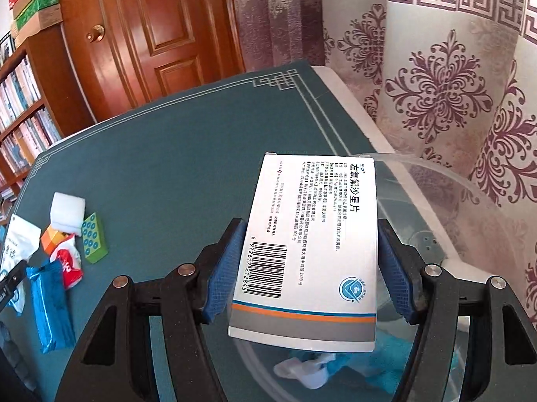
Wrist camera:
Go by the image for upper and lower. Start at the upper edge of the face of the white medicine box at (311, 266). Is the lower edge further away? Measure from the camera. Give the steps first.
Normal (right, down, forward): [-0.20, -0.45, -0.87]
Result: nope
